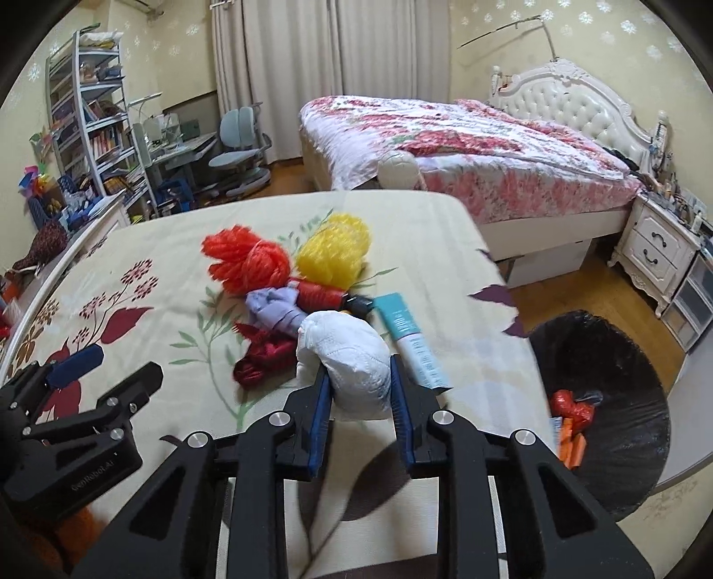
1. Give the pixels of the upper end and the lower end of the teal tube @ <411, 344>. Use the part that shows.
<384, 292> and <438, 395>
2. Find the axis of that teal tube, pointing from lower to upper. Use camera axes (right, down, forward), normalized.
x=-0.24, y=-0.58, z=0.78
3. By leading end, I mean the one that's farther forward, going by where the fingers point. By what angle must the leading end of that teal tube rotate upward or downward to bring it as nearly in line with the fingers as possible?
Turn it down by 24°.
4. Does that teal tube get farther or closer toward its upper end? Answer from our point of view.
Farther.
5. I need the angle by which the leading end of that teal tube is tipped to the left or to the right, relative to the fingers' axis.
Left by 16°.
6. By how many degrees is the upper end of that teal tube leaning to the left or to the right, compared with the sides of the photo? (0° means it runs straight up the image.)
Left by 28°.
